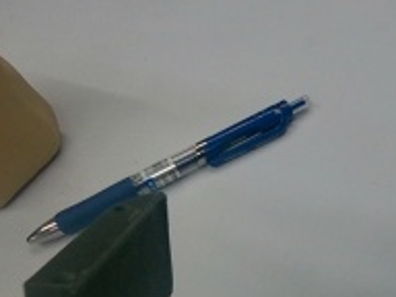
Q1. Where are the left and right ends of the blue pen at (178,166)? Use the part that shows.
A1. (26,237) and (310,104)

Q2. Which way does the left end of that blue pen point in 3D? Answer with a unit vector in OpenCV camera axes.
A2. (-0.90, 0.43, -0.01)

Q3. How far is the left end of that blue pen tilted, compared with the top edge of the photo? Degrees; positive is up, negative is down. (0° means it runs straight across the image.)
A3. -25

